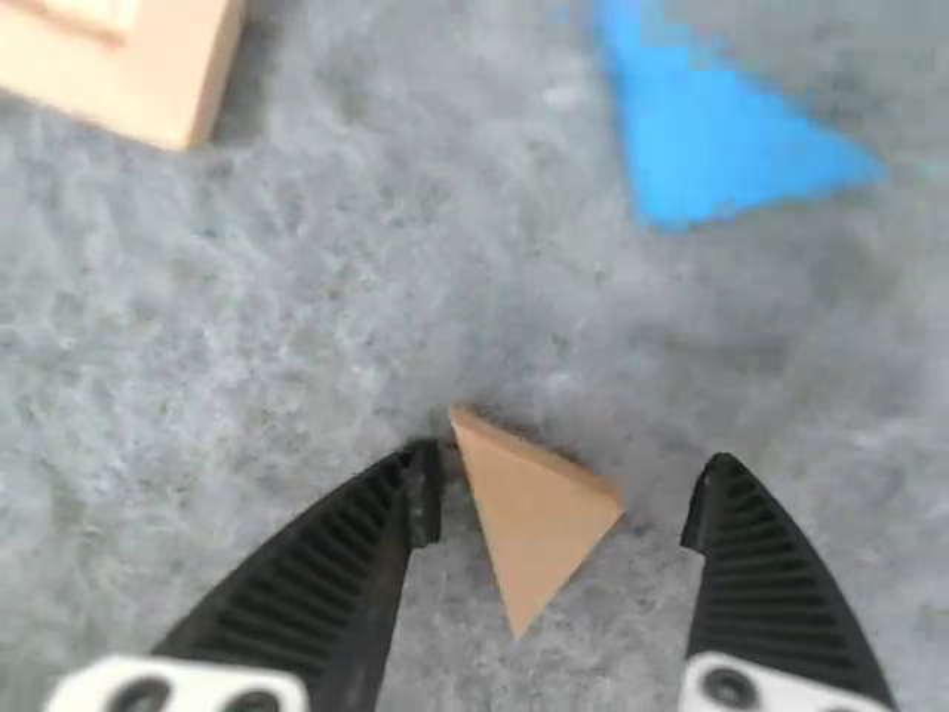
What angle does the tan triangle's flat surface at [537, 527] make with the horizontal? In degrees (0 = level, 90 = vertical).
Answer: 8 degrees
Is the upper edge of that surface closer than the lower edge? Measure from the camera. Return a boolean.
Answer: true
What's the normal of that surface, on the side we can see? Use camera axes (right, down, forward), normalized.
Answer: x=0.03, y=0.24, z=-0.97
